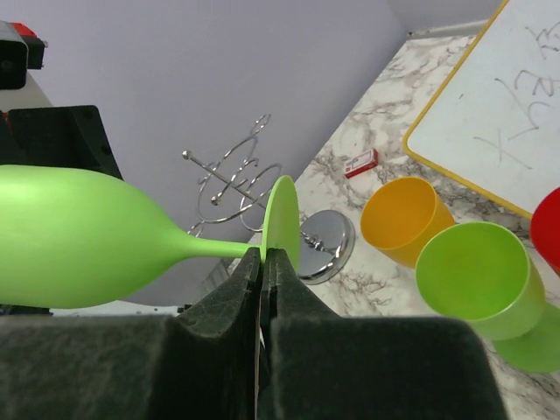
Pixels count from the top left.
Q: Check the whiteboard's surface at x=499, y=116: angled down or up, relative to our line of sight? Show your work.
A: Normal (right, down, forward): [-0.33, -0.27, -0.91]
Result: up
